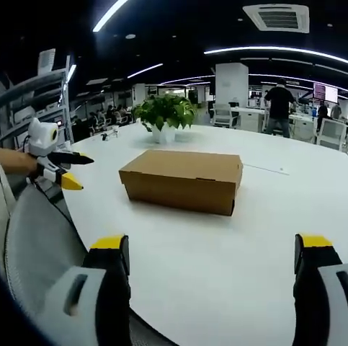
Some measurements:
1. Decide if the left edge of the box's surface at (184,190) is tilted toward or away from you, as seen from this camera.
away
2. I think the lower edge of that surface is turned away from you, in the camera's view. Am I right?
yes
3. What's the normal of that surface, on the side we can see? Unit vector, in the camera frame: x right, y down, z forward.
[-0.40, 0.48, -0.78]
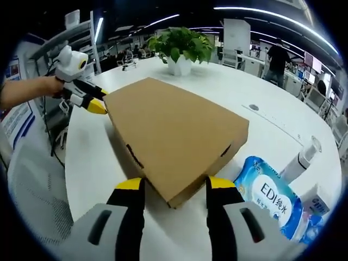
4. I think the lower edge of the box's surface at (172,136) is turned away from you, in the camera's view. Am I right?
no
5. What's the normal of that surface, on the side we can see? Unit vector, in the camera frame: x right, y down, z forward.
[-0.08, -0.72, -0.69]
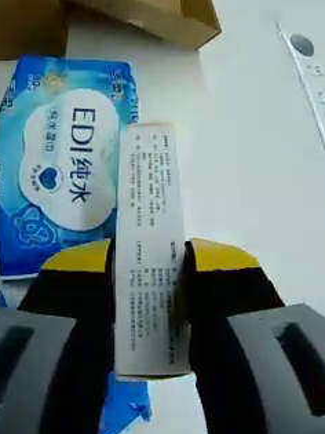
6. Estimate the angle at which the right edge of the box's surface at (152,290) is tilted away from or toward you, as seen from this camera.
1 deg away
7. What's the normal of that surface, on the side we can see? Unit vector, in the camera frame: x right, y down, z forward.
[0.05, -0.29, -0.96]
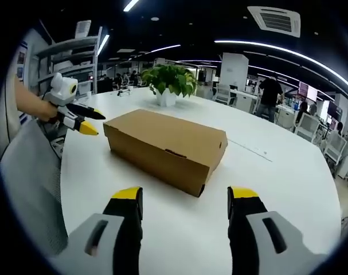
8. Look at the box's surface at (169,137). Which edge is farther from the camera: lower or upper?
upper
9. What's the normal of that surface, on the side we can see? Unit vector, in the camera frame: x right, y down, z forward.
[0.05, -0.87, -0.50]
